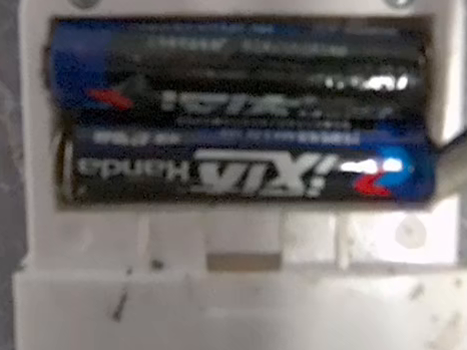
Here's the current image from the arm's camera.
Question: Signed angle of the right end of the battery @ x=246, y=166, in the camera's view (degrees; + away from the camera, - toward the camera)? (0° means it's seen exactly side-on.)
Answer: -1

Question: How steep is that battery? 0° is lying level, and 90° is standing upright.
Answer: 13 deg

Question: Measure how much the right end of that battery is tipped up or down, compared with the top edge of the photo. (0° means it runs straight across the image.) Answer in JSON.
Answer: {"direction": "none", "degrees": 0}

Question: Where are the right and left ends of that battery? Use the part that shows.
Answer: x=434, y=165 and x=59, y=167

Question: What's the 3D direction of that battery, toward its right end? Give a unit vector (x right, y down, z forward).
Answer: [1.00, 0.00, -0.04]

